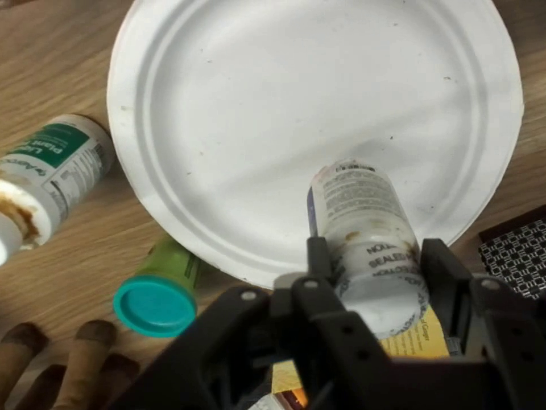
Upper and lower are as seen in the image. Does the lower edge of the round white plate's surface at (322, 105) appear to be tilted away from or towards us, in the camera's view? Away
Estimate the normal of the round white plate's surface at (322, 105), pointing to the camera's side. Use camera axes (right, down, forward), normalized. x=-0.11, y=0.56, z=-0.82
